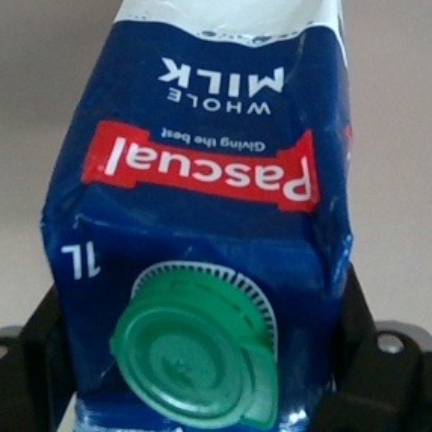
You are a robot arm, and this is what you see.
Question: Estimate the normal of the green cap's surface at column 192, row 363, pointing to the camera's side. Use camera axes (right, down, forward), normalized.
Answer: (-0.21, 0.55, -0.81)

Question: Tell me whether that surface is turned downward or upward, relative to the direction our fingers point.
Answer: downward

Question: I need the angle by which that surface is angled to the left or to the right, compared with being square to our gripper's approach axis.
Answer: to the left by 11°

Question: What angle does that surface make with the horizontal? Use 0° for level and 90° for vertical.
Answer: 13°

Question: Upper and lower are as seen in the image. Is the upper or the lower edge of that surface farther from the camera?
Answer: the lower edge

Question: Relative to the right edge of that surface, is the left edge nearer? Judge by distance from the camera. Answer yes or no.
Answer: no

